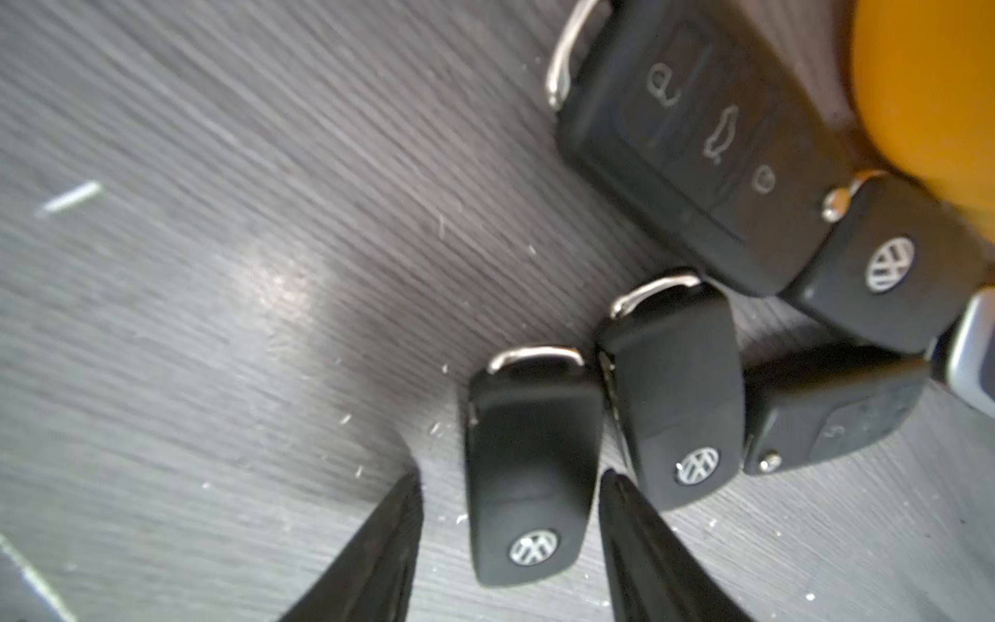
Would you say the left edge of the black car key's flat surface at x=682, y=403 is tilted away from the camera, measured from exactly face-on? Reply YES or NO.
NO

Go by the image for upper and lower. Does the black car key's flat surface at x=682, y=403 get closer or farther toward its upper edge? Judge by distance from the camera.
Closer

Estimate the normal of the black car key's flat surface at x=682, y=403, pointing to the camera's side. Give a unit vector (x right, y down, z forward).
(0.13, 0.36, -0.92)

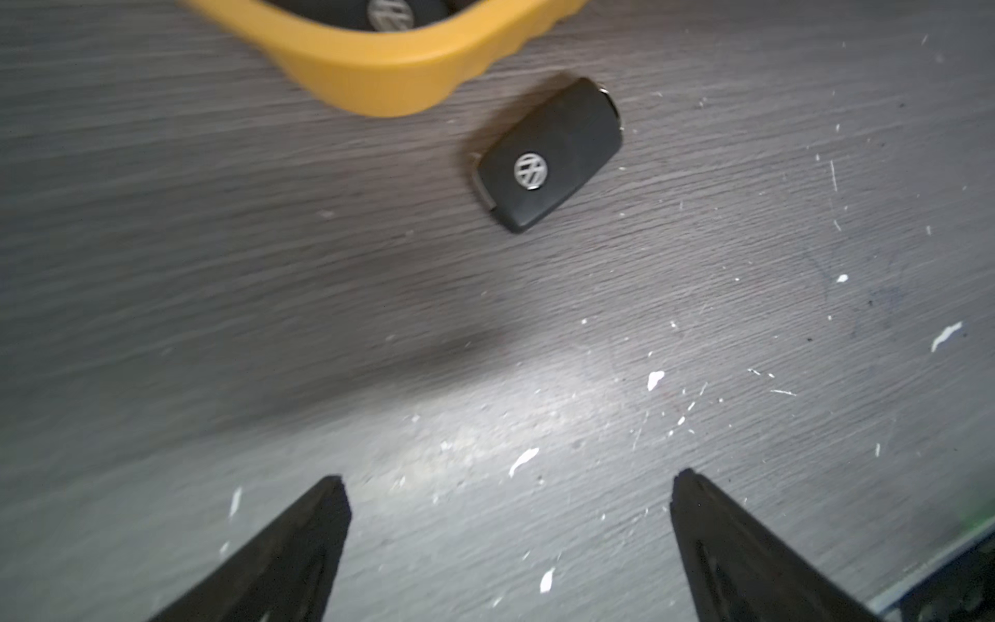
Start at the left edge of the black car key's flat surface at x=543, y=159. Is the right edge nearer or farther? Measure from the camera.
Farther

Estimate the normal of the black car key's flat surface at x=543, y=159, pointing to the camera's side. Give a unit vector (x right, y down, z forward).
(0.23, 0.14, -0.96)

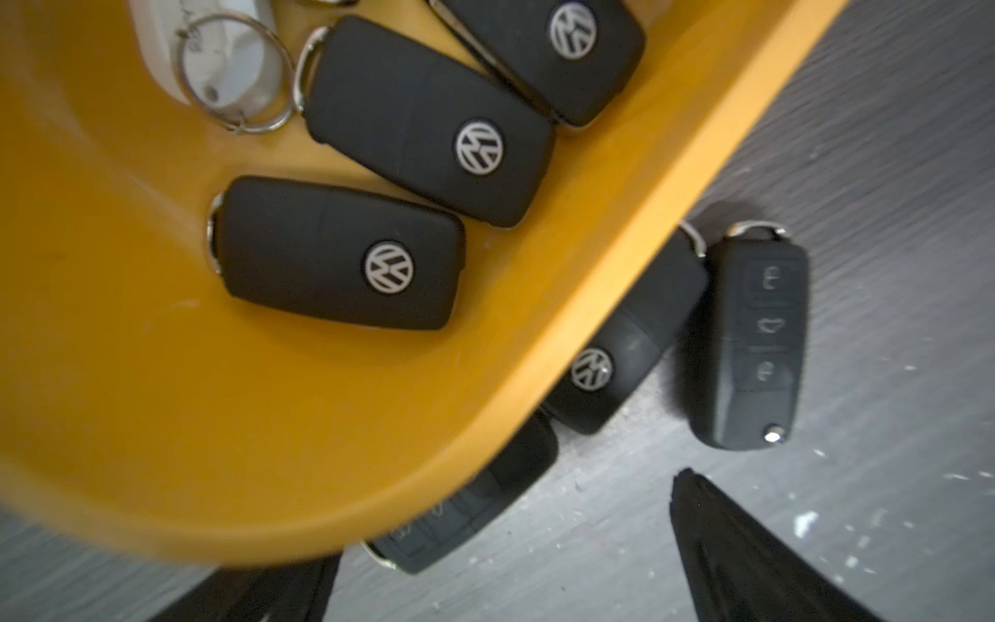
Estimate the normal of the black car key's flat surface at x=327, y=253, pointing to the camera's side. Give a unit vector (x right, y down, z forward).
(0.08, 0.15, -0.99)

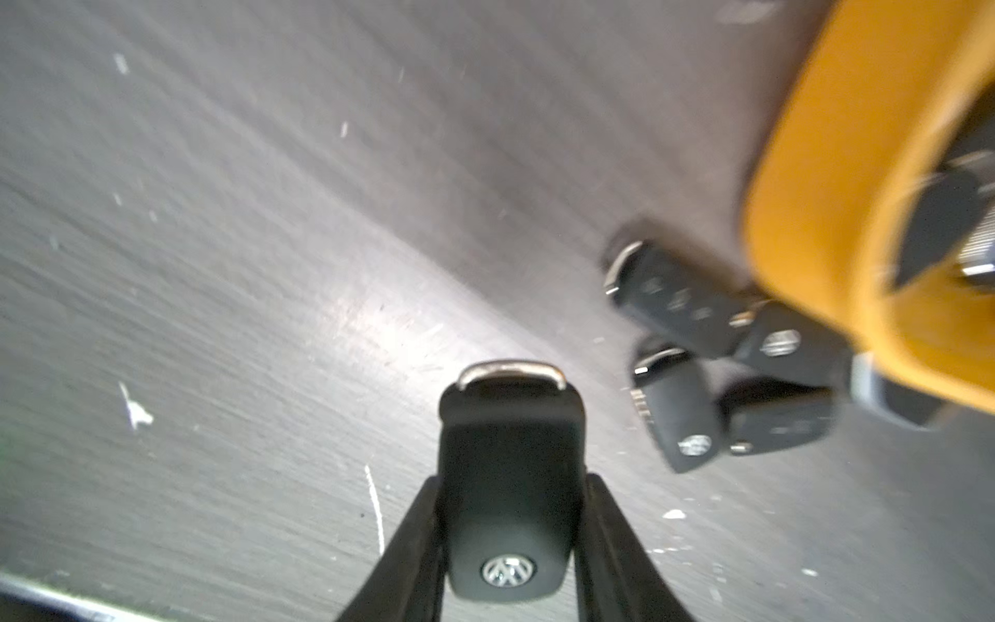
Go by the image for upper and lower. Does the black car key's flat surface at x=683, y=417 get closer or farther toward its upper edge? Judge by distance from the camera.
Closer

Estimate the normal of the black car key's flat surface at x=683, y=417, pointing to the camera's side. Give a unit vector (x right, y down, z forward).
(0.03, 0.29, -0.96)

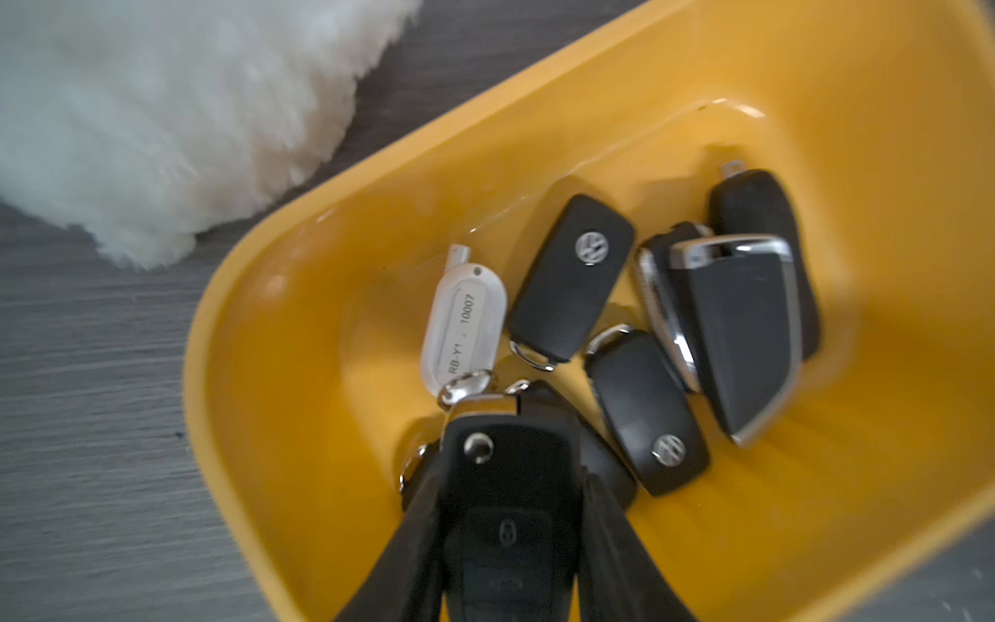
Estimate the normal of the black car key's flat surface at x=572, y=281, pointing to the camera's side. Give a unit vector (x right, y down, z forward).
(0.03, 0.01, -1.00)

